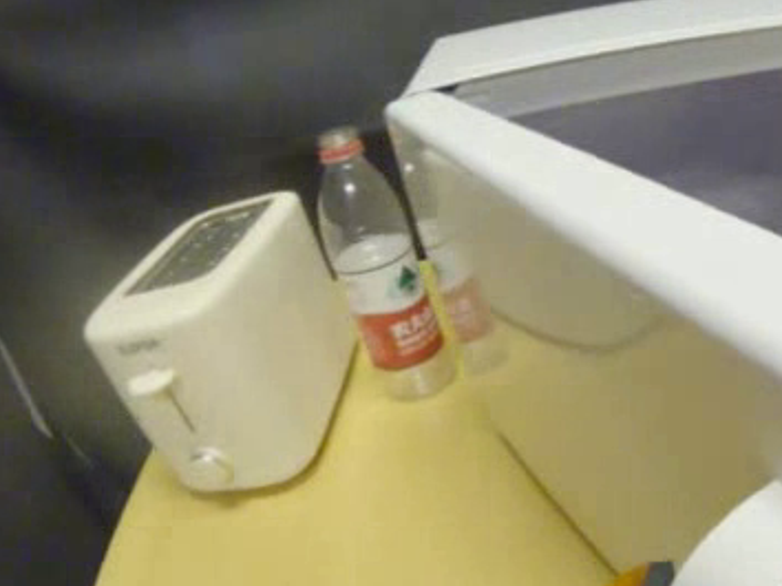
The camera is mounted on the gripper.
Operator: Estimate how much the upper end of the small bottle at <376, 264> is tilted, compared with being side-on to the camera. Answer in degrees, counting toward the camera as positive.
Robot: 12
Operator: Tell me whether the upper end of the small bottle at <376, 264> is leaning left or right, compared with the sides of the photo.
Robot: left
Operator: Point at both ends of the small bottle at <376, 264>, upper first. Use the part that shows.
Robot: <335, 128> and <426, 396>
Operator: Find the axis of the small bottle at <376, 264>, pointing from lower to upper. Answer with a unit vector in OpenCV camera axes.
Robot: x=-0.30, y=-0.92, z=-0.25
